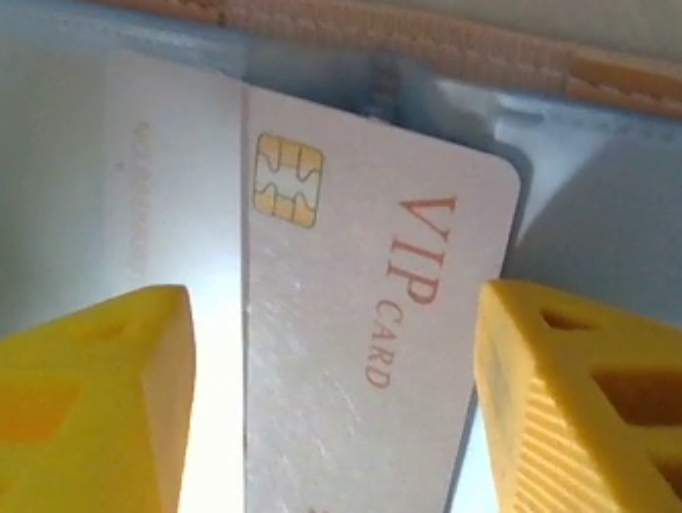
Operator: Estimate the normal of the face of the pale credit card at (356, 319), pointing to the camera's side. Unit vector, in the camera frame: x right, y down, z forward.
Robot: (-0.37, 0.53, -0.76)
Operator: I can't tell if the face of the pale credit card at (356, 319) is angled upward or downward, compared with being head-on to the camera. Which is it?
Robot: downward
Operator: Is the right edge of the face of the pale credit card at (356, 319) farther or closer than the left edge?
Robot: closer
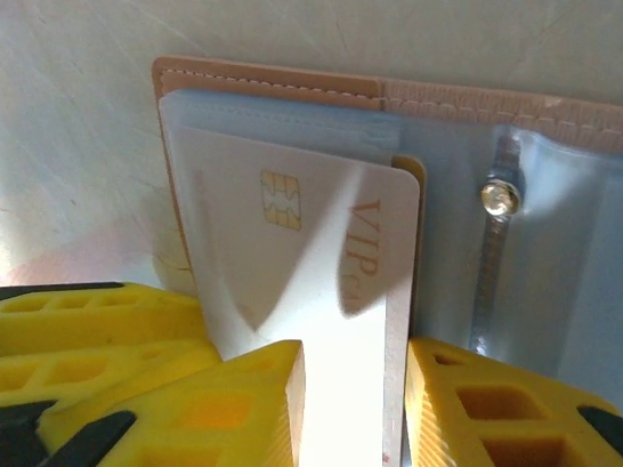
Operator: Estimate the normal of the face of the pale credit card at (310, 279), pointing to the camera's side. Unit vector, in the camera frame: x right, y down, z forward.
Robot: (-0.54, 0.44, -0.72)
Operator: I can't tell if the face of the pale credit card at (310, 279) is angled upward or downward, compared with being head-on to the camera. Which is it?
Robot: downward
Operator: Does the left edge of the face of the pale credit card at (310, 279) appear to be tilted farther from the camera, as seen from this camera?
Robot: yes
